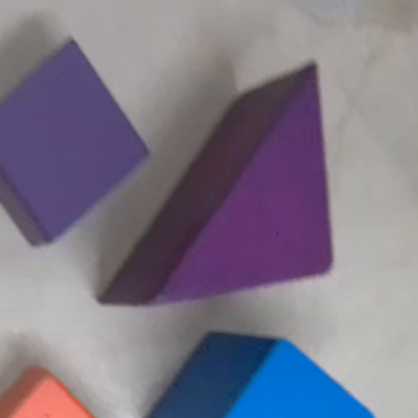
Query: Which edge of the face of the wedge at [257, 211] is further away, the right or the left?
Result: right
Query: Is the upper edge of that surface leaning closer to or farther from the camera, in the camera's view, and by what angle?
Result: farther by 4 deg
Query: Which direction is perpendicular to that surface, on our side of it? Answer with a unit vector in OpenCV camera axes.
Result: x=0.46, y=-0.08, z=-0.89
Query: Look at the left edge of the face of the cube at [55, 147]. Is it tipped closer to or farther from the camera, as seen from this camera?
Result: closer
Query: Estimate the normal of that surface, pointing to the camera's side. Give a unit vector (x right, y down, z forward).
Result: x=0.42, y=-0.04, z=-0.91
